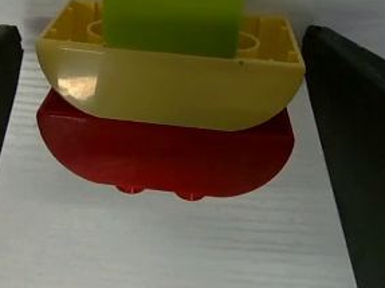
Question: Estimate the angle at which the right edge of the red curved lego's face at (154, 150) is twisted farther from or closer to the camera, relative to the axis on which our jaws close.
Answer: 5 deg closer

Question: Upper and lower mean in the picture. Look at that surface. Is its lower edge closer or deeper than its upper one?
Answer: Deeper

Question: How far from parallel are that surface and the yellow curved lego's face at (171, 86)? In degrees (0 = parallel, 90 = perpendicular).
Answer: 6 deg

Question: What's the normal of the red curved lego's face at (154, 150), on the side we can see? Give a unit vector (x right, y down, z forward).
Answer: x=-0.05, y=0.60, z=-0.80

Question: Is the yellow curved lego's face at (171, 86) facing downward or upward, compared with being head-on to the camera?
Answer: Down

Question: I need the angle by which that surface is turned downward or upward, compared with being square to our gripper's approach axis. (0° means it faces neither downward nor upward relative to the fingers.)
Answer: 37 deg up

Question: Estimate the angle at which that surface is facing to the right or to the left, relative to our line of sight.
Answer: 7 deg left

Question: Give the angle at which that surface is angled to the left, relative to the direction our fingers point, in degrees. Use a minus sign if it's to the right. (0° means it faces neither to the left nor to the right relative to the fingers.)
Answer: 8

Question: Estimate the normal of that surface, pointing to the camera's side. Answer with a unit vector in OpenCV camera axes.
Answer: x=-0.08, y=0.52, z=-0.85

